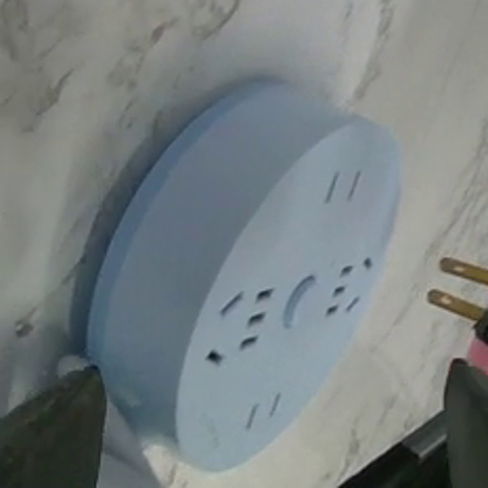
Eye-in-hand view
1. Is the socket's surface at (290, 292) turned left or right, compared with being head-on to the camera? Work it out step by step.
Normal (right, down, forward): x=0.78, y=0.41, z=-0.48
Result: Right
